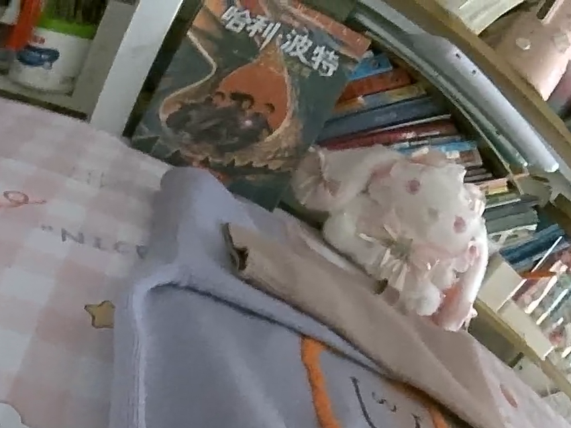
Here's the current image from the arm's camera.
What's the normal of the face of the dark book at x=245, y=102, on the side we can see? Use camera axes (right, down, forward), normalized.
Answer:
(0.05, 0.10, -0.99)
